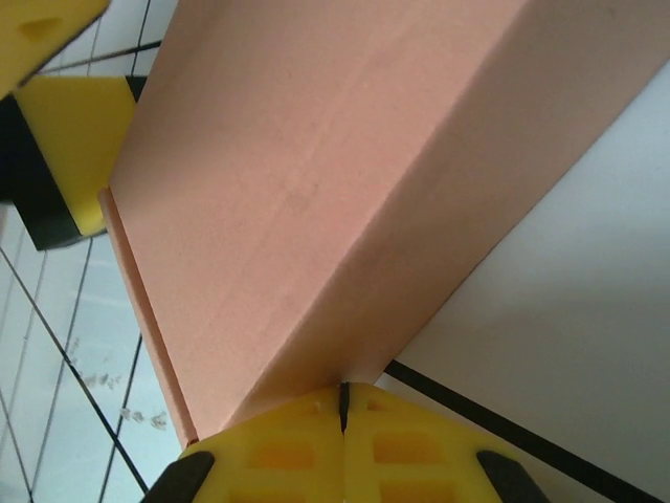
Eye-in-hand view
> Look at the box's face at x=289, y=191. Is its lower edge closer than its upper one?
Yes
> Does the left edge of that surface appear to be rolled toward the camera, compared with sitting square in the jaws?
No
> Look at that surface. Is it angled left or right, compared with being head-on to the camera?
Left
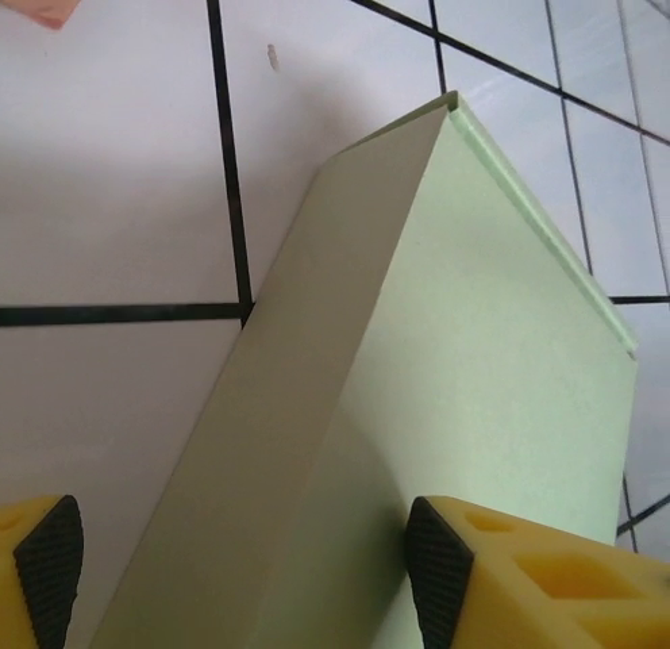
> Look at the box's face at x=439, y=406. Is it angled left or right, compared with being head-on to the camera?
Right
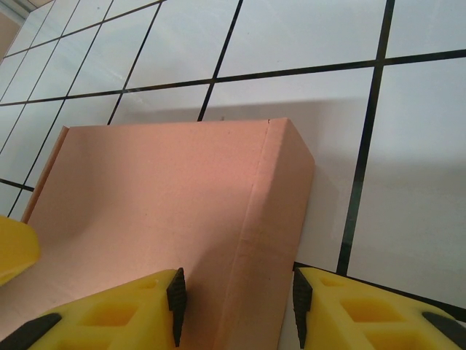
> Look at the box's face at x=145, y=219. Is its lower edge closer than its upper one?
Yes
